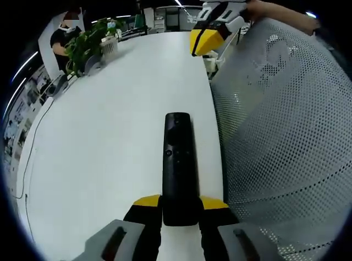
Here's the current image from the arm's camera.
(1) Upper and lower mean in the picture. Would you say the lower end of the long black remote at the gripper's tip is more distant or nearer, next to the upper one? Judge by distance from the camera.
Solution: Nearer.
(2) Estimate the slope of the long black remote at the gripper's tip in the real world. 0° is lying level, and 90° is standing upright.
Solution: 1 degree.
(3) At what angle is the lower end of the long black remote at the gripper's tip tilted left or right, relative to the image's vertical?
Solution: 2 degrees right.
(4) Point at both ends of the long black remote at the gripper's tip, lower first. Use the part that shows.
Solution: (182, 226) and (177, 112)
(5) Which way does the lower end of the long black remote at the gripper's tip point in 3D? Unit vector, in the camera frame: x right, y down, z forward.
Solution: [0.02, 0.83, -0.56]
